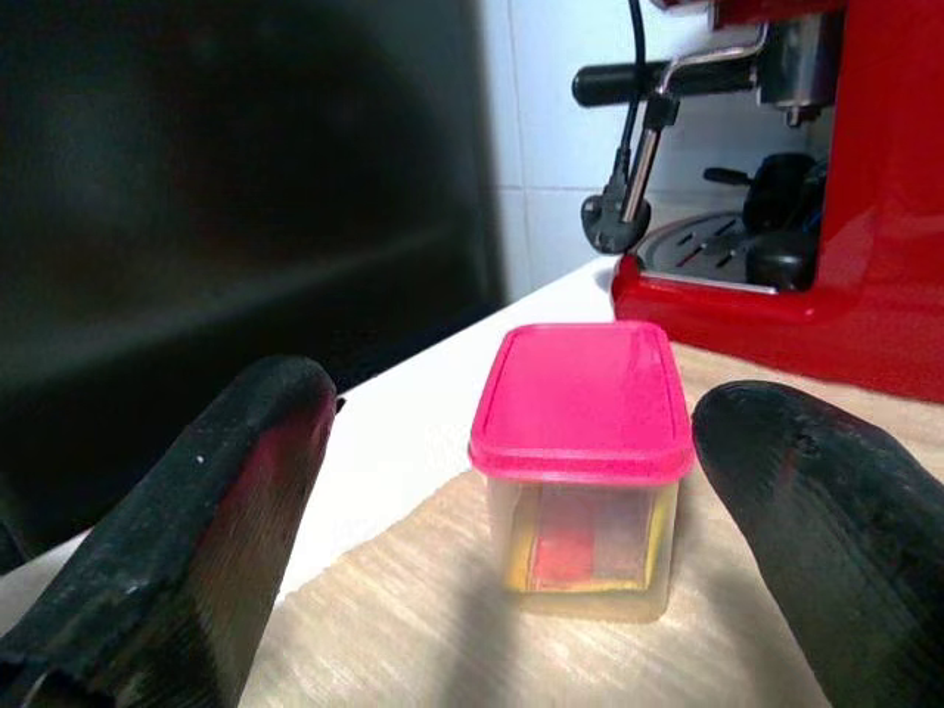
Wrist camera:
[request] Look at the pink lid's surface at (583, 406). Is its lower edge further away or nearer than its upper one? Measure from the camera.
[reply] nearer
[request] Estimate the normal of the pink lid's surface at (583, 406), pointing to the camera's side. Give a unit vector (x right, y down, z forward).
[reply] [-0.10, -0.89, -0.45]
